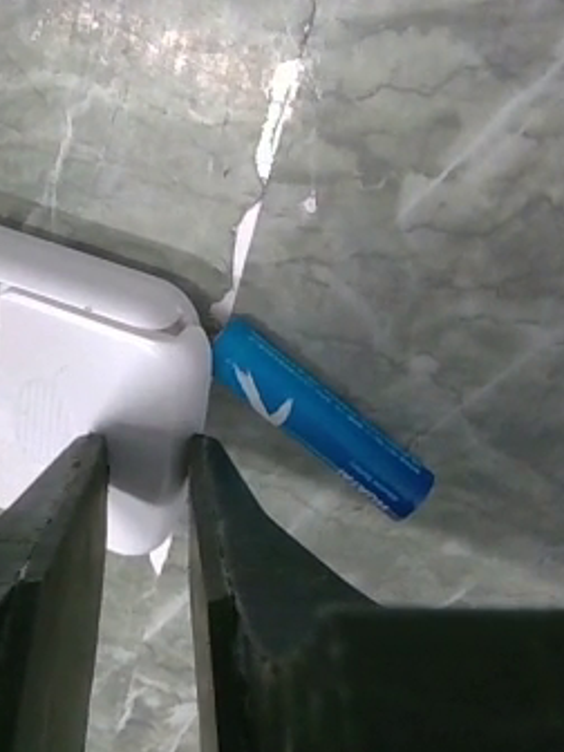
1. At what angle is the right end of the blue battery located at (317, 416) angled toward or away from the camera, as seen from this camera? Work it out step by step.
Ends: right (421, 501); left (217, 336)
Axis, left to right (right, down, forward): [0.77, 0.63, 0.06]
Result: Away from the camera by 7 degrees
